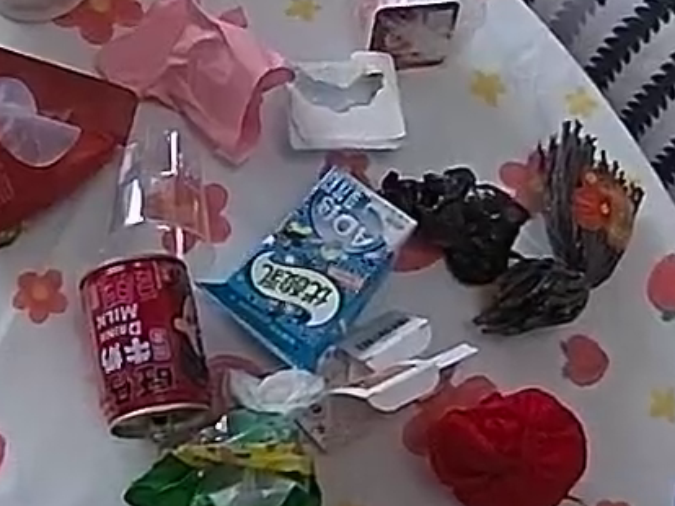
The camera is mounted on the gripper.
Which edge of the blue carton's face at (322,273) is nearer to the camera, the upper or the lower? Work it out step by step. Normal (right, down, forward): (0.14, -0.41, -0.90)
Result: The lower edge
